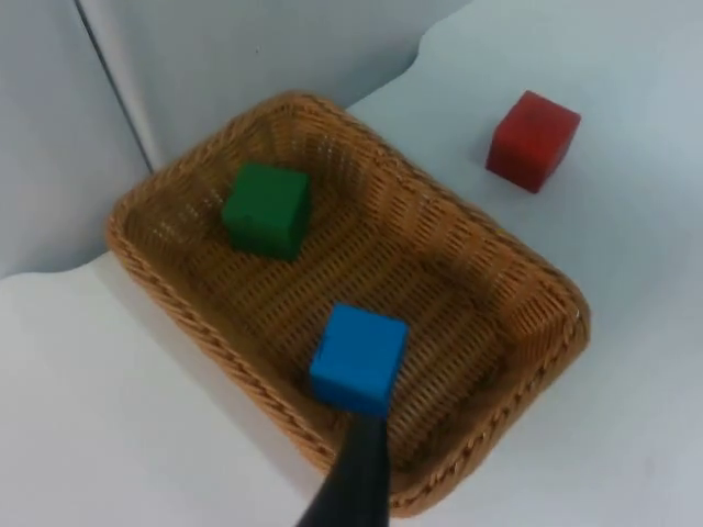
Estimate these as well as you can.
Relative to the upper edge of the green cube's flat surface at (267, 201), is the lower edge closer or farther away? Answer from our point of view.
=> closer
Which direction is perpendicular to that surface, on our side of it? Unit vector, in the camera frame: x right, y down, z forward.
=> x=-0.03, y=-0.48, z=-0.88
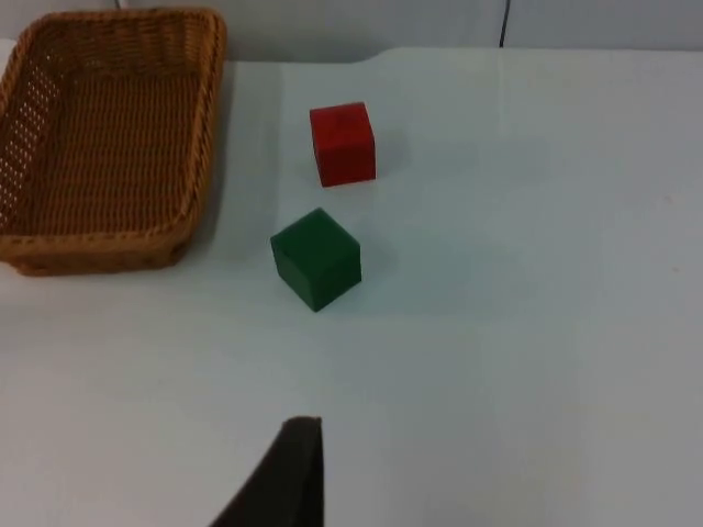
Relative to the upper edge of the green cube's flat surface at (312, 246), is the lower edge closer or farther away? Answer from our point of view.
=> closer
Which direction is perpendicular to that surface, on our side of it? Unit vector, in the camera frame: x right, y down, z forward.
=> x=-0.03, y=-0.58, z=-0.81
